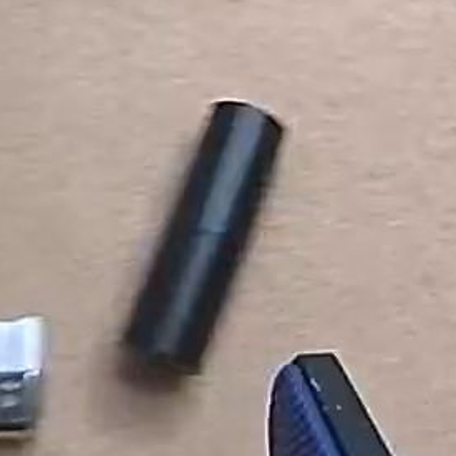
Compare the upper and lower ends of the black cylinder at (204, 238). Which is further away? upper
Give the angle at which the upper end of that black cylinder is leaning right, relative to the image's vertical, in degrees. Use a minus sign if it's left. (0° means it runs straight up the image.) 21
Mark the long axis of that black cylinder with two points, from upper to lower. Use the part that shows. (253, 106) and (152, 368)
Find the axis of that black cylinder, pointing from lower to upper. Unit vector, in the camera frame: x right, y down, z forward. [0.34, -0.91, 0.22]
